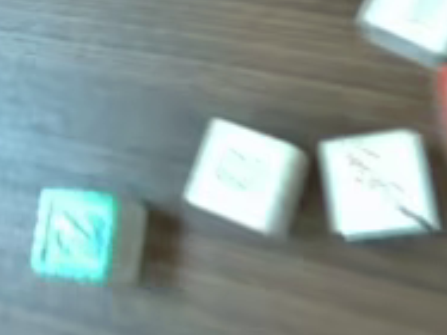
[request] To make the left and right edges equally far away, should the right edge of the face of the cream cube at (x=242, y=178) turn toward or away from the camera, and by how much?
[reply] Turn it 14 deg away from the camera.
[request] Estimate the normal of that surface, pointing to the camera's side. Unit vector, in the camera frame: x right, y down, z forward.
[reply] [-0.26, -0.07, -0.96]
